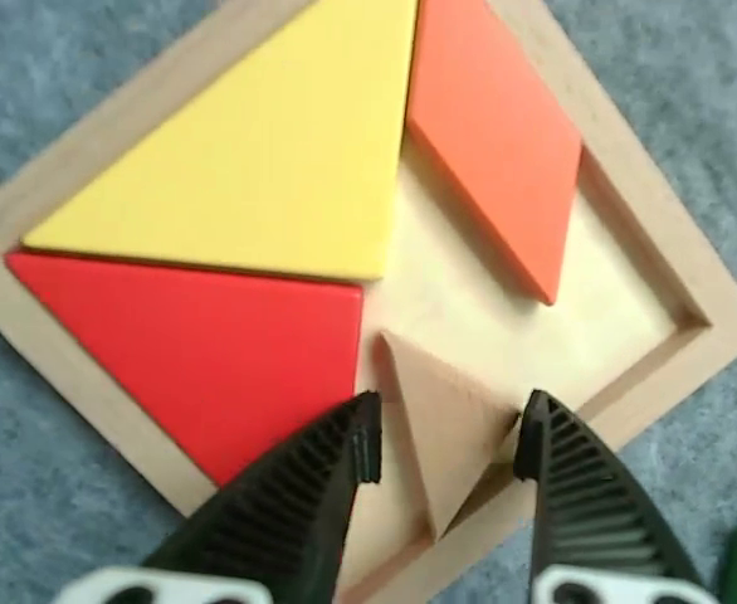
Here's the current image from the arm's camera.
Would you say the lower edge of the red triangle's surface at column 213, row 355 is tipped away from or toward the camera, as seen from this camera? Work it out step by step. Normal (right, down, forward): (0.02, 0.17, -0.98)
Result: Away.
